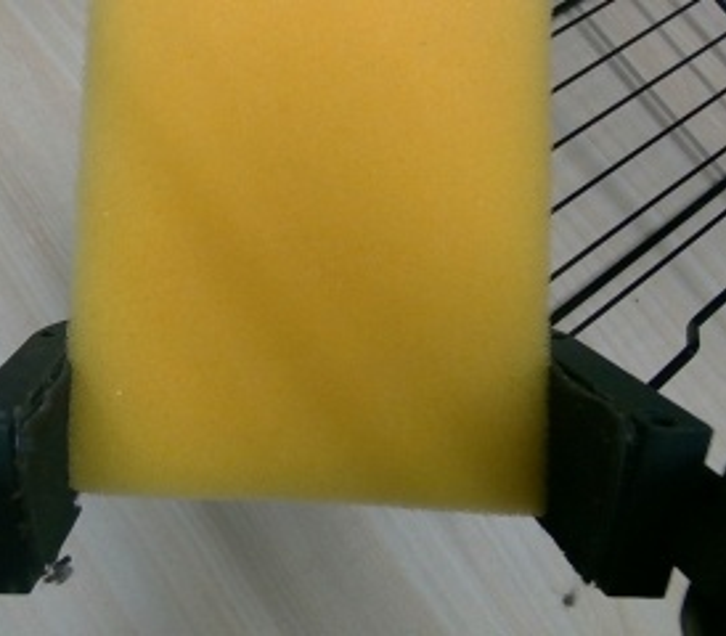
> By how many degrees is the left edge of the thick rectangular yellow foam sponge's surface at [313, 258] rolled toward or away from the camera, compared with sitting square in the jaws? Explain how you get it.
Normal (right, down, forward): (0.16, -0.01, -0.99)
Line between the fingertips: (0.98, 0.01, 0.21)
Result: 2° away from the camera.
